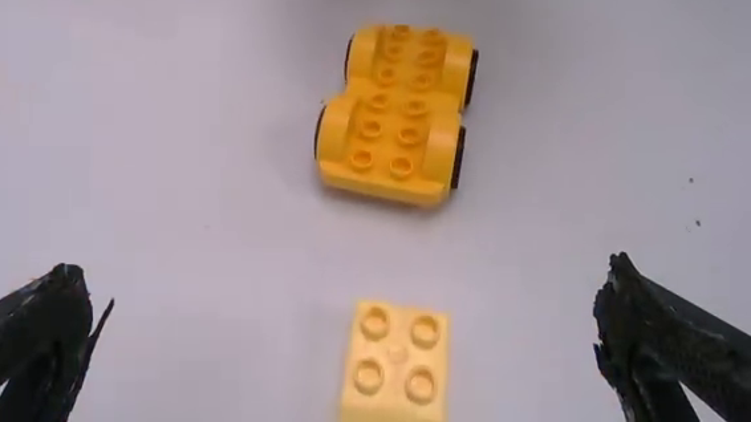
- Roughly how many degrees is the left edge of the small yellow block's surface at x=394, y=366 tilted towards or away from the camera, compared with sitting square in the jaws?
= 3 degrees away from the camera
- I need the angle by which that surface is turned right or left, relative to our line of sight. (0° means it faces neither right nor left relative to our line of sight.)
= 2 degrees right
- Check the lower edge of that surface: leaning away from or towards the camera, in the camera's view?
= Towards the camera
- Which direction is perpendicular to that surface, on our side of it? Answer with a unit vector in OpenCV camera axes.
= (0.00, -0.53, -0.85)
